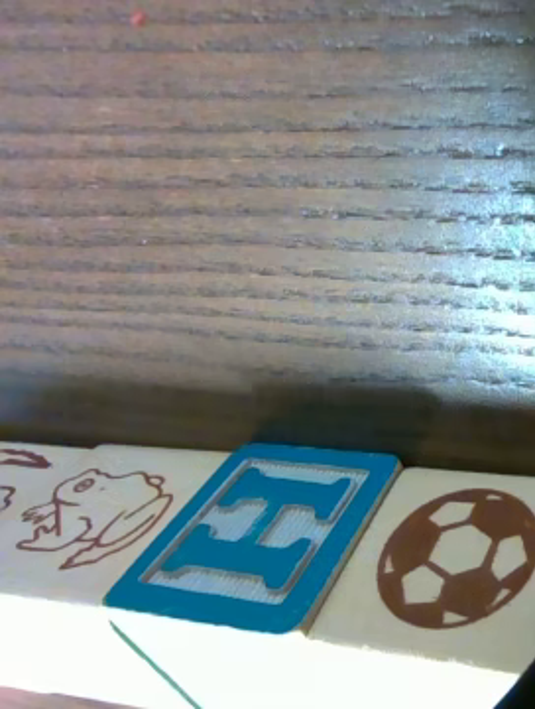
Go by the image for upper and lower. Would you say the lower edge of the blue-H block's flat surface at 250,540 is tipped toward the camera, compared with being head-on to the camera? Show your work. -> Normal (right, down, forward): x=-0.44, y=-0.72, z=-0.54
Result: Yes.
